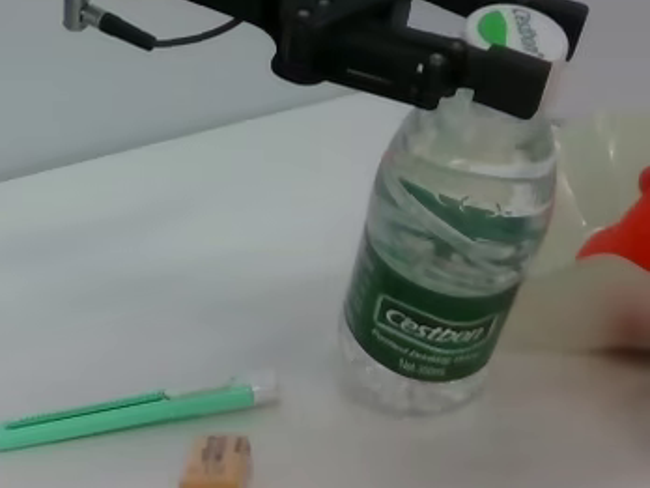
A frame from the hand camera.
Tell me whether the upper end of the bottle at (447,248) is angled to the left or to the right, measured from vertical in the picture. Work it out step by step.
Ends: upper (496,82); lower (398,415)
Result: Right.

